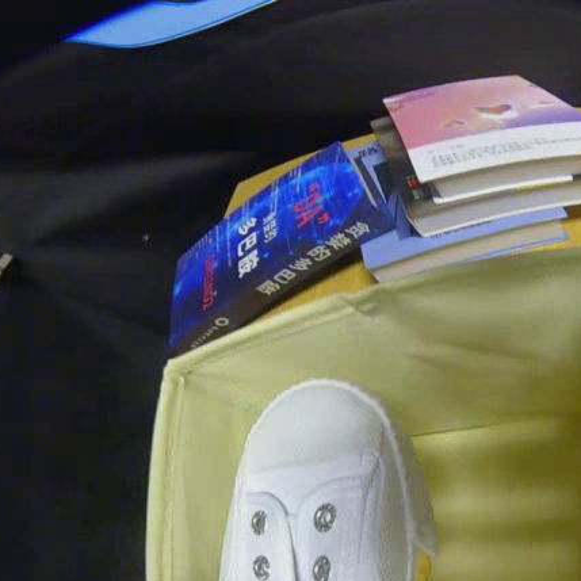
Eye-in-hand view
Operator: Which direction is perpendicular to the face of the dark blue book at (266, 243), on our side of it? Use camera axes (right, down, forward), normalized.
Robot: (-0.71, -0.45, -0.55)
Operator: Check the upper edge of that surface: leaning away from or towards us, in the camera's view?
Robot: away
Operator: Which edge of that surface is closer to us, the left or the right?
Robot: right
